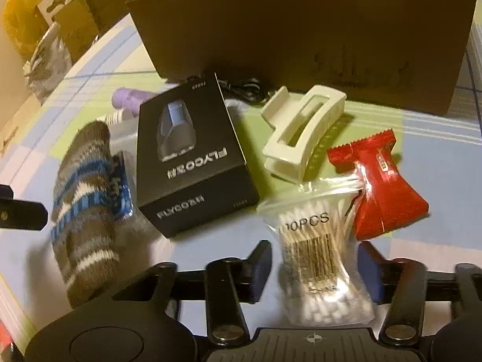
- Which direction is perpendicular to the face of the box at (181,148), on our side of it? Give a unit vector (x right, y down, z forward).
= [-0.29, -0.57, -0.77]
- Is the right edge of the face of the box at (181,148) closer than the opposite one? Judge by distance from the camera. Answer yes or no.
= Yes.
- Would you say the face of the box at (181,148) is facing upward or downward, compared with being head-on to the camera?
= Up.
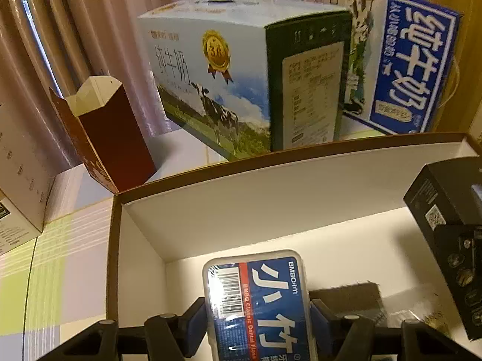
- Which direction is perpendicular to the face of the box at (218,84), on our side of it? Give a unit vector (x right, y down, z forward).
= [-0.75, 0.55, -0.37]
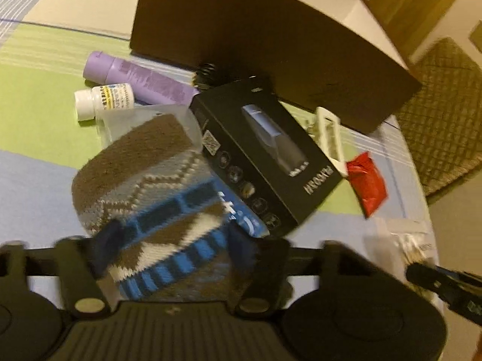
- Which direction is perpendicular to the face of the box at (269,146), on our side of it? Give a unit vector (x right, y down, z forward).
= [0.43, -0.45, -0.78]
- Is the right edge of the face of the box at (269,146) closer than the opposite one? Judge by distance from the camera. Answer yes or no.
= No.
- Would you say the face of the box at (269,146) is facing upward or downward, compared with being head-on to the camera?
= Up.
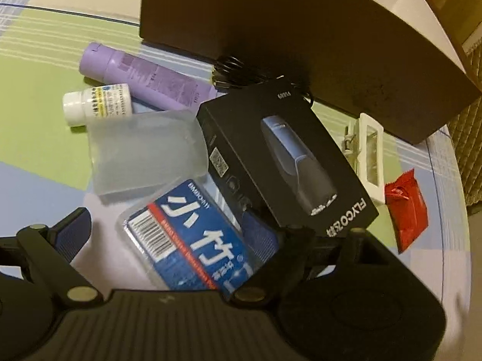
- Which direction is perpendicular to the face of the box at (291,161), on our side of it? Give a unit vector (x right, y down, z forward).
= [0.35, -0.37, -0.86]
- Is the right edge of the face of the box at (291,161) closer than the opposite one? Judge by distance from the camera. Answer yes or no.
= No.
